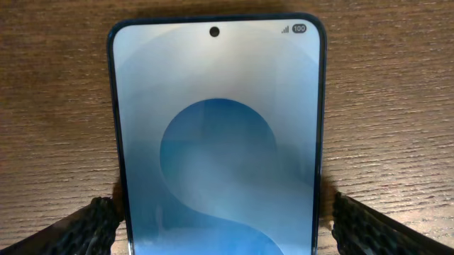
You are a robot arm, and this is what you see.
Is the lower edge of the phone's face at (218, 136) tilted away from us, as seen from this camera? Yes
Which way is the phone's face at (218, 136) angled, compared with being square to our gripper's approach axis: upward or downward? Upward
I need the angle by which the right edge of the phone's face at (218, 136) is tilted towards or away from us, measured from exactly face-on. Towards us by 3°
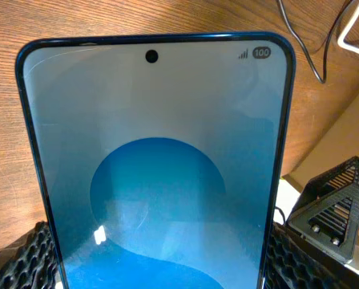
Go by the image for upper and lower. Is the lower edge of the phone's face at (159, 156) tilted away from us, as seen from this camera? Yes
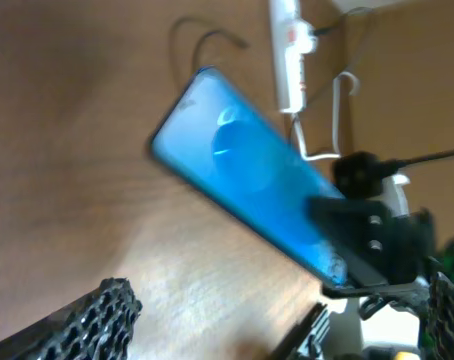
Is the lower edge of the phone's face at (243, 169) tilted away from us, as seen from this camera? No
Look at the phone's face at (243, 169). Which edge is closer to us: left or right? The left edge
